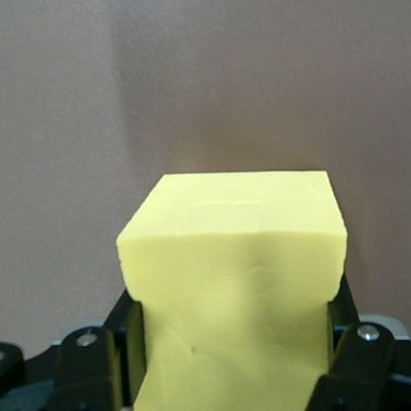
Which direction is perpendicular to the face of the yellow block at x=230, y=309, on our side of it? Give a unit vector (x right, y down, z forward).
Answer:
(-0.13, 0.32, -0.94)
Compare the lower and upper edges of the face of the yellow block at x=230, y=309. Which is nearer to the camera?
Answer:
upper
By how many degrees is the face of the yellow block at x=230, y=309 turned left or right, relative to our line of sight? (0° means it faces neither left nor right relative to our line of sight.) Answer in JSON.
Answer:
{"direction": "left", "degrees": 5}
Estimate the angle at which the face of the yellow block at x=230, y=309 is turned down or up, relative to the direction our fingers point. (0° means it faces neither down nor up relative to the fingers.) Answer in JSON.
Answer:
{"direction": "down", "degrees": 1}
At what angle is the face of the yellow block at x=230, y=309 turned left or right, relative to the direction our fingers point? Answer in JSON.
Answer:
{"direction": "none", "degrees": 0}
